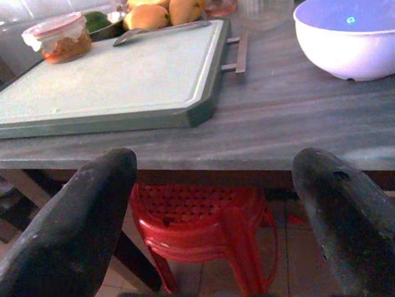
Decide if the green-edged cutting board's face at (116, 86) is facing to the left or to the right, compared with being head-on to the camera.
left
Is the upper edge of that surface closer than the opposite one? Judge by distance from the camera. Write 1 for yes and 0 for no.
0
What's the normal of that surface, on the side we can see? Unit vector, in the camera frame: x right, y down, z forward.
x=-0.23, y=-0.71, z=-0.66
